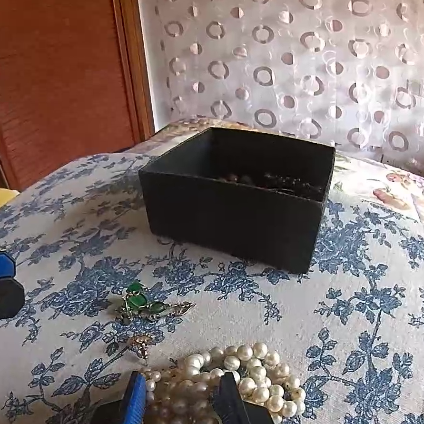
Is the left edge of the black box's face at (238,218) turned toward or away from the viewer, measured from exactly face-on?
away from the viewer
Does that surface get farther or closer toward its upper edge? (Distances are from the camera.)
closer
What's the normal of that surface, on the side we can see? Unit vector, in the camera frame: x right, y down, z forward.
(-0.40, 0.49, -0.77)
